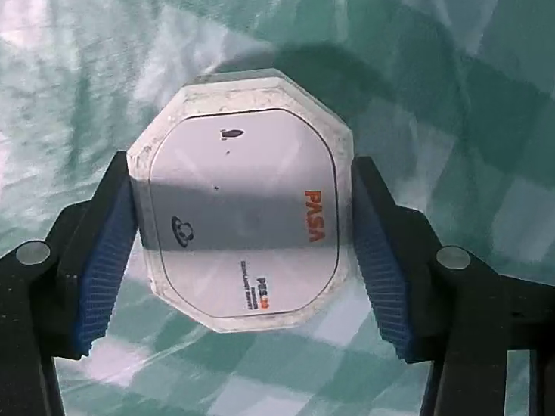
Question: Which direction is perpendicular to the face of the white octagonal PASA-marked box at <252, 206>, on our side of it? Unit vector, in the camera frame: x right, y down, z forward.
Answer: [0.05, 0.29, -0.96]

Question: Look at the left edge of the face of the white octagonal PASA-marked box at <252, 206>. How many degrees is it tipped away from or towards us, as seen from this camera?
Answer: 0 degrees

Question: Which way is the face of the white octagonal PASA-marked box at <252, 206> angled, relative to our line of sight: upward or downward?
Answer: downward

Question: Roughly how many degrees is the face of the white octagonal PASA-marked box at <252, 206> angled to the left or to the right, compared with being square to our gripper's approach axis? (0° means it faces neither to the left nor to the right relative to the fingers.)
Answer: to the left by 2 degrees

